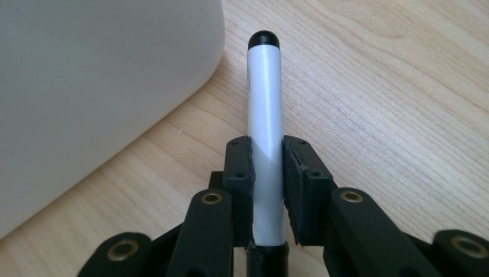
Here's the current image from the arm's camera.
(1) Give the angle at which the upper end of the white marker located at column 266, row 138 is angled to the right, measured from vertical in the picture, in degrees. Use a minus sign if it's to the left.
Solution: -2
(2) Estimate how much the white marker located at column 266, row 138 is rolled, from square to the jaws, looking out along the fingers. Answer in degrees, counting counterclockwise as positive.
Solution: 2
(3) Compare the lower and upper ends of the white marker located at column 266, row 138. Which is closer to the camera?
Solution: the lower end
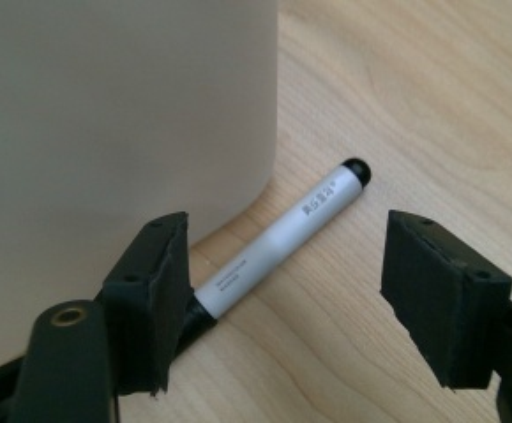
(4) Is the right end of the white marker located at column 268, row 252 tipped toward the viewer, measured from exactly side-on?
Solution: nope
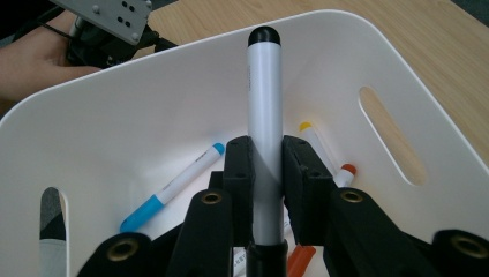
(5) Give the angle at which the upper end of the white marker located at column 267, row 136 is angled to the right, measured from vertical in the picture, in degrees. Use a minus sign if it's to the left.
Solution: -1
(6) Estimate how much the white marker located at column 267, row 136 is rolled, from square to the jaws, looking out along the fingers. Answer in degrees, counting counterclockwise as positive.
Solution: 2
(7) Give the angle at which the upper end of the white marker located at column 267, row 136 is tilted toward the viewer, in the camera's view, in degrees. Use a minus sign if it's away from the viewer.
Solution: -2
